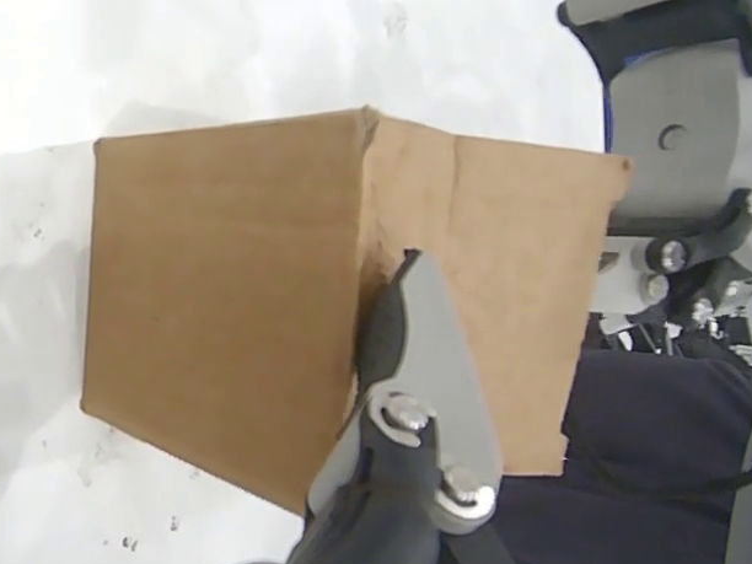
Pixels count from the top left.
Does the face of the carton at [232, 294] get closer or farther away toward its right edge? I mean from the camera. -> closer
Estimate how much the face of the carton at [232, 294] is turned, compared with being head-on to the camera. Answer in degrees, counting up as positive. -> -5
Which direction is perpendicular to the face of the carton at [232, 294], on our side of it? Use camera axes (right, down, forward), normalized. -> [-0.43, 0.06, -0.90]
